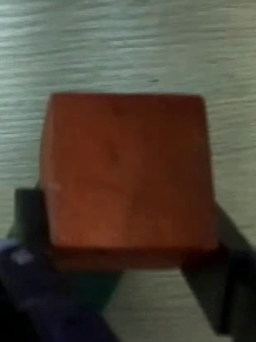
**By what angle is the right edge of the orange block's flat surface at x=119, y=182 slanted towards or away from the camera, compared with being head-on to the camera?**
Away by 14°.

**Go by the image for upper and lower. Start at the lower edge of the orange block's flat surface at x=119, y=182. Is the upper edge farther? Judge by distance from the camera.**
Yes.

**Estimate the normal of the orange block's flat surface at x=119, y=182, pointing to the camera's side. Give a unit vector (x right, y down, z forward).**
(0.24, -0.36, -0.90)

